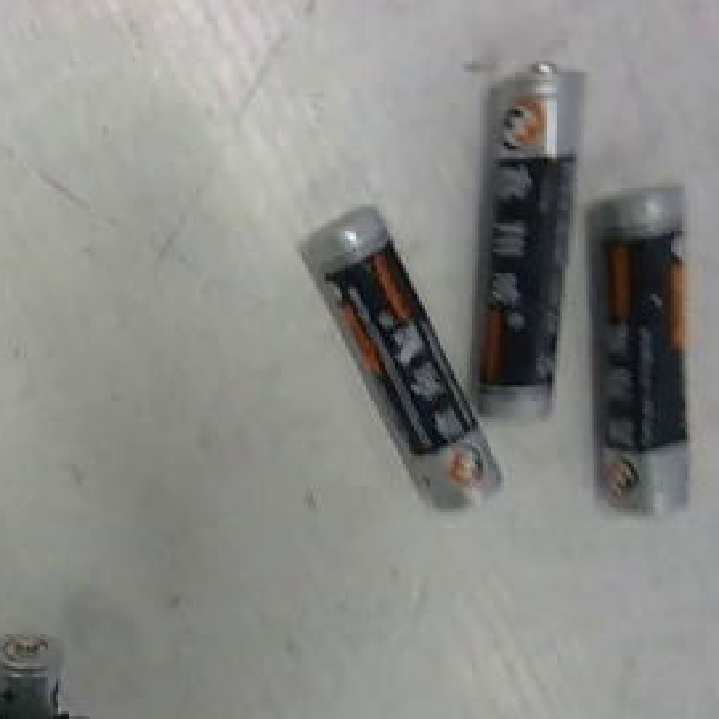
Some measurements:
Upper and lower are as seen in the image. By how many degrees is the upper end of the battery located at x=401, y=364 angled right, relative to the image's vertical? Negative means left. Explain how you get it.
Ends: upper x=334, y=220; lower x=467, y=506
Result: -25
